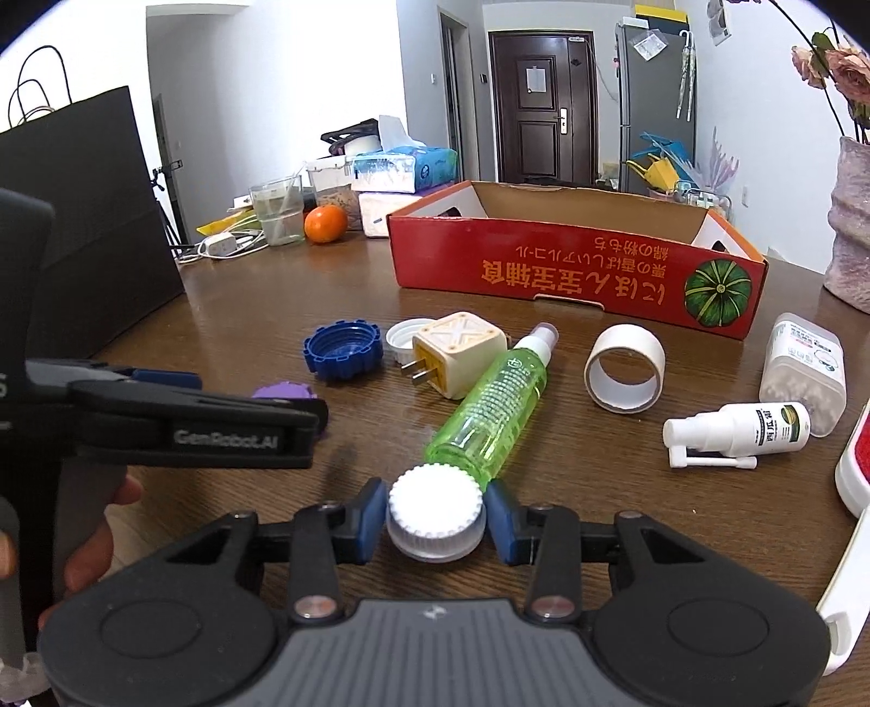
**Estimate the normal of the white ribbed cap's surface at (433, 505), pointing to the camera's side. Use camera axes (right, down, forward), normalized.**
[-0.03, -0.86, -0.52]

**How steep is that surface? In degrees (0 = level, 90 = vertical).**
3°.

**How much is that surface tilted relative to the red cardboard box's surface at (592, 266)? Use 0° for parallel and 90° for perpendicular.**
85°.

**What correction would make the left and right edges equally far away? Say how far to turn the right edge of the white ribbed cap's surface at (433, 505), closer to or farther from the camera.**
Turn it 3° farther from the camera.

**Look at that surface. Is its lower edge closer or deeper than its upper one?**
Closer.

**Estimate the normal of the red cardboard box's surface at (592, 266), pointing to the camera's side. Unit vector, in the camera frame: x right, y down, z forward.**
[-0.39, 0.55, -0.74]

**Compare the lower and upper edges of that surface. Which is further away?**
The lower edge.

